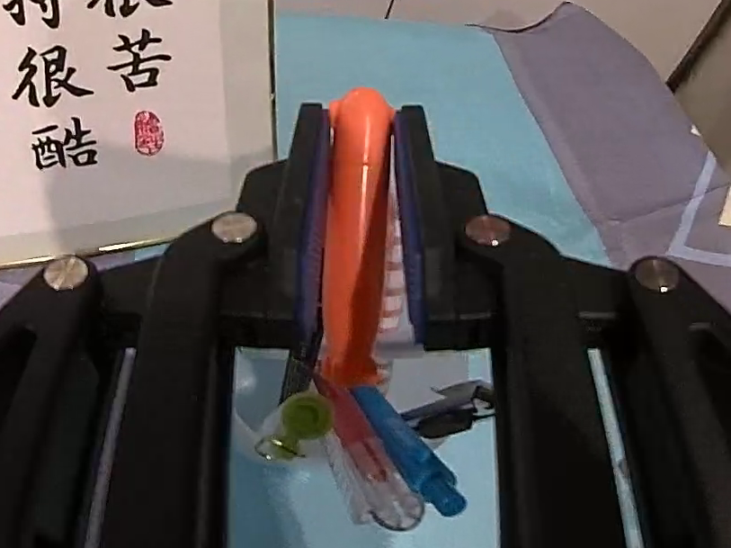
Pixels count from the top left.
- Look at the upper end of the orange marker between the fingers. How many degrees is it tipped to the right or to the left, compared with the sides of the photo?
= 3 deg right
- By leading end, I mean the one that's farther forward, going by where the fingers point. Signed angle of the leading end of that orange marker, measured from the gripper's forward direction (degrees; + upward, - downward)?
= 39
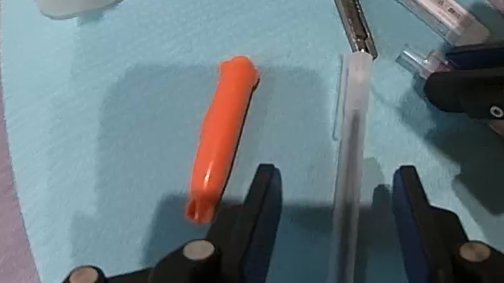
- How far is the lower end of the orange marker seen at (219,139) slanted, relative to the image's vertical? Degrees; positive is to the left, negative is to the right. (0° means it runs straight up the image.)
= 16
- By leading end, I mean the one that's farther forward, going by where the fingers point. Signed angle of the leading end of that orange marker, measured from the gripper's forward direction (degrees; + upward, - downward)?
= 46
